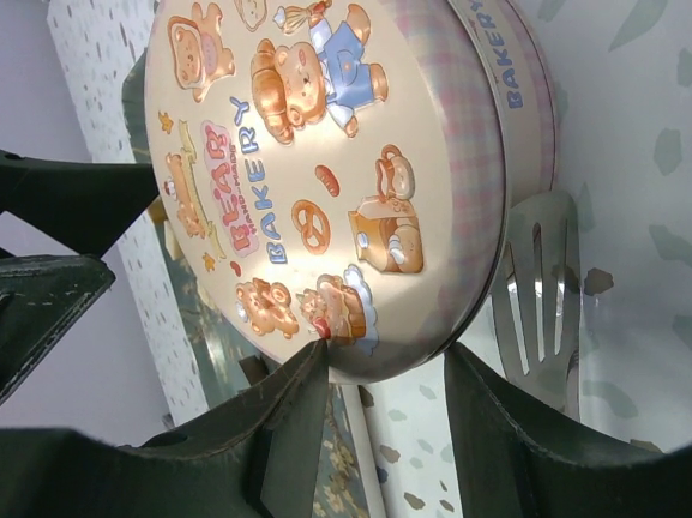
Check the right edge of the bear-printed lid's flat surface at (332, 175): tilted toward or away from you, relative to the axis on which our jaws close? toward me
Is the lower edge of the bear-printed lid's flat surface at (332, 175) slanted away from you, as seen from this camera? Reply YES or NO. YES
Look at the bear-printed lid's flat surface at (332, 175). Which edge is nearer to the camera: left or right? the right edge
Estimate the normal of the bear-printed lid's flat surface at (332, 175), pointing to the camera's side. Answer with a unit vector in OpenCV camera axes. [-0.68, 0.27, -0.68]
